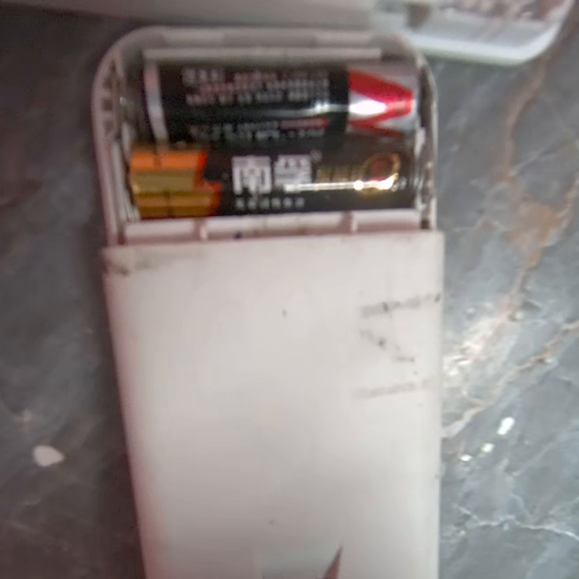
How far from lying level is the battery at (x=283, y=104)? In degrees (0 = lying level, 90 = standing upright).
3 deg
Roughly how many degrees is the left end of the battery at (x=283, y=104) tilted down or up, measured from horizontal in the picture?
Down by 1 deg
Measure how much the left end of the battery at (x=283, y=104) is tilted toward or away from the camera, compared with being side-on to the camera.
Toward by 6 deg
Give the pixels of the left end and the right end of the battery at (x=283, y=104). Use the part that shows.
(x=145, y=106) and (x=420, y=101)
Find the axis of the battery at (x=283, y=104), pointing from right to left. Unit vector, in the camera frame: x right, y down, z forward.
(-0.99, 0.06, -0.10)
